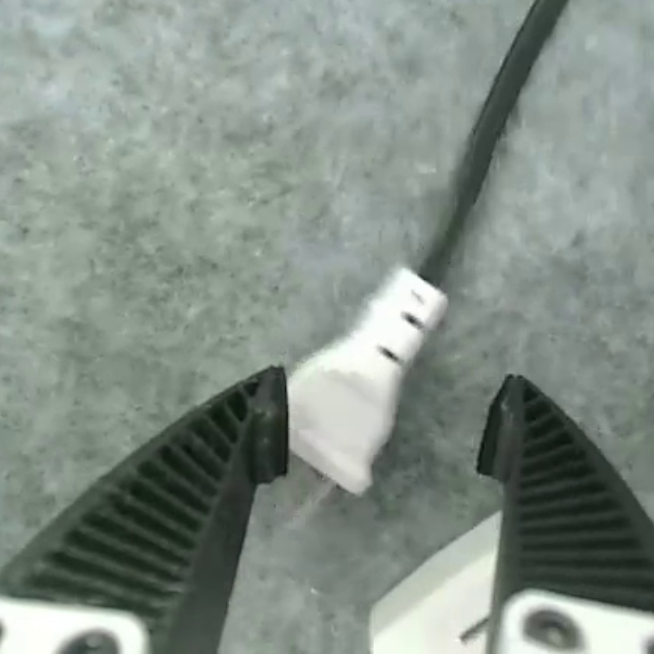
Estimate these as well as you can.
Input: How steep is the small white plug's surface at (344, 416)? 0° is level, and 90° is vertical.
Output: 12 degrees
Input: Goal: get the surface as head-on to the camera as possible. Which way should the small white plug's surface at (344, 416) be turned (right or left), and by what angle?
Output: turn it left by 4 degrees
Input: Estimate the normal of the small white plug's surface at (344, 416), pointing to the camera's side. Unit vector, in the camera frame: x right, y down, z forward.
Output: (0.05, -0.08, -1.00)
